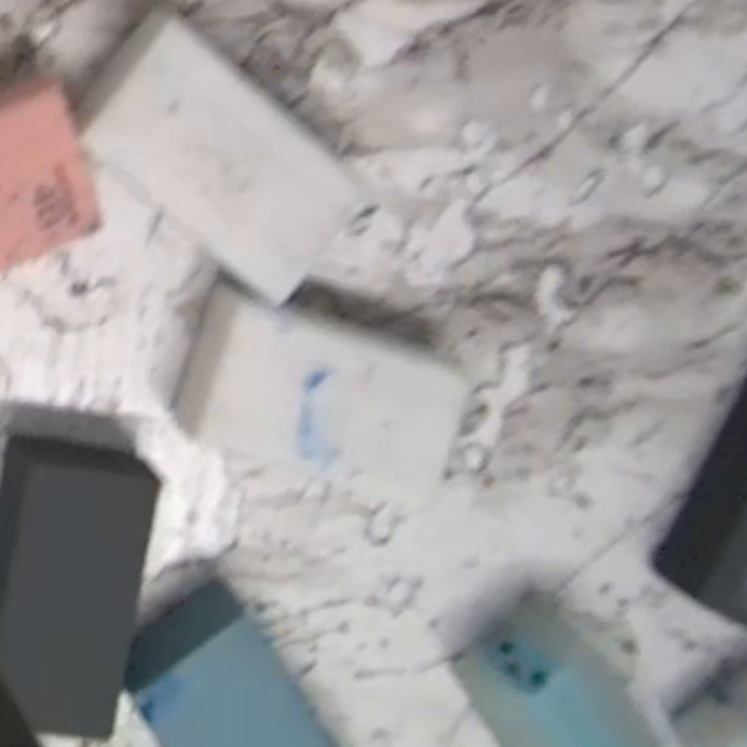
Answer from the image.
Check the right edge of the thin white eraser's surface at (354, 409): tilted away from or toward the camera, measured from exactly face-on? Away from the camera.
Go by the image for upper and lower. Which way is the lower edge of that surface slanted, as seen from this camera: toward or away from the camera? Away from the camera.
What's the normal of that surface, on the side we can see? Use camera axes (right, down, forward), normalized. [0.54, 0.50, -0.67]
